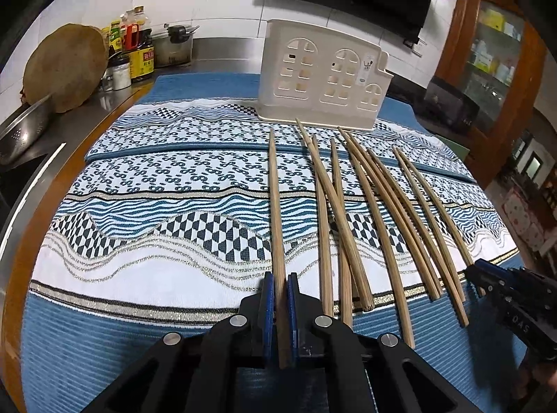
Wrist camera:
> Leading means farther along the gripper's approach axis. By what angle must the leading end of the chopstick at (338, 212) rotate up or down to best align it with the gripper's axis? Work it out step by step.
Ends: upper (297, 117); lower (370, 310)
Axis, lower to upper (right, down, forward): x=-0.12, y=-0.73, z=0.68
Fingers: x=0.00, y=-0.18, z=0.98
Result: Turn it down by 37°
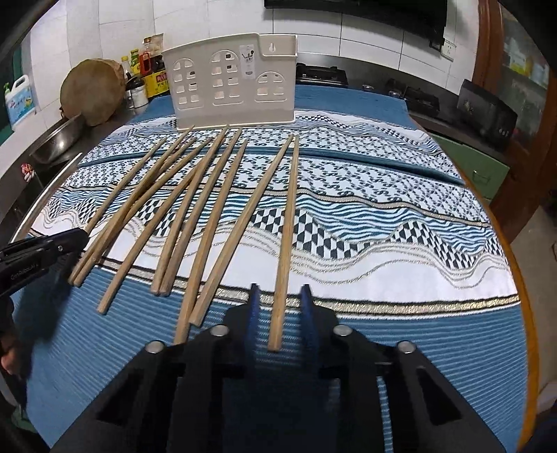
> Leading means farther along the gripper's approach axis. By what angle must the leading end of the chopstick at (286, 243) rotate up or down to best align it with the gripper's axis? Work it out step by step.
Ends: upper (297, 136); lower (273, 351)
Axis, lower to upper (right, down, forward): x=0.11, y=-0.77, z=0.63
Fingers: x=-0.01, y=-0.21, z=0.98
Result: Turn it down by 39°
